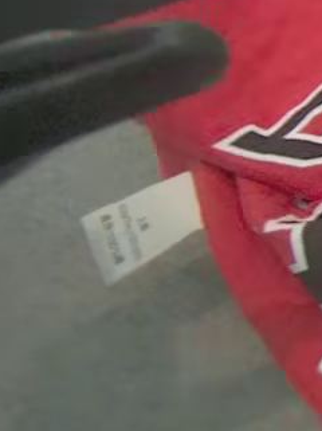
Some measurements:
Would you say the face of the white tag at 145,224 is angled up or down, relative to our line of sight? Up.
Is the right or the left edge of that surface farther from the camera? The left edge.
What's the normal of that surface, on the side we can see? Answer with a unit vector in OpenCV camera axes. [-0.62, -0.29, -0.73]
